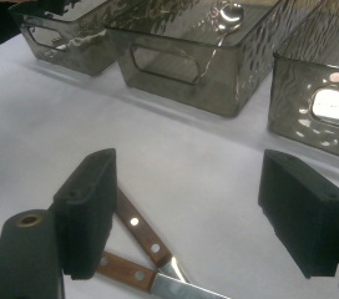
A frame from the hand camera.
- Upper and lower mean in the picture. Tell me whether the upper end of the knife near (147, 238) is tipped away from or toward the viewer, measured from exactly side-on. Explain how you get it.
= Ends: upper (113, 193); lower (184, 286)
Axis, lower to upper (right, down, forward): (-0.61, -0.54, 0.58)
Result: Away.
